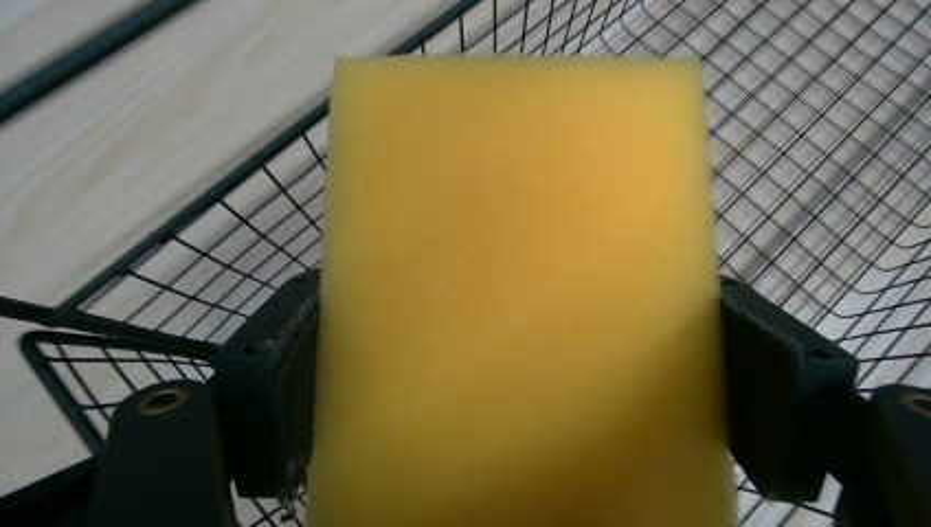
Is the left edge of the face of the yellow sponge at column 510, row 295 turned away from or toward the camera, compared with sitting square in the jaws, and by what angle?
0 degrees.
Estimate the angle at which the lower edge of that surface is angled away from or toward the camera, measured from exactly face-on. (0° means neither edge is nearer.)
Toward by 3 degrees.
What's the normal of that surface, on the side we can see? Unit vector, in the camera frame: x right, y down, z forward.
(0.00, -0.12, -0.99)
